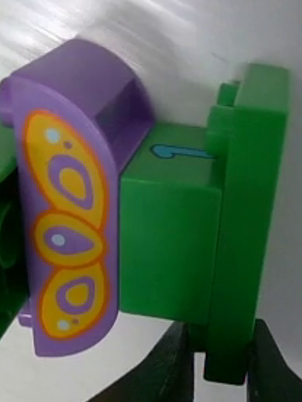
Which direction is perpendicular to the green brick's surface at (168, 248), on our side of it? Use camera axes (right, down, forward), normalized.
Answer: (-0.21, 0.44, -0.88)
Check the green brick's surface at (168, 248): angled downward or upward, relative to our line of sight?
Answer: Down.
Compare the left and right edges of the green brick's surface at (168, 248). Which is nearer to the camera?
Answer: Right.
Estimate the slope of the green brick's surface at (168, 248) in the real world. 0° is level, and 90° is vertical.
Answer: 1 deg.
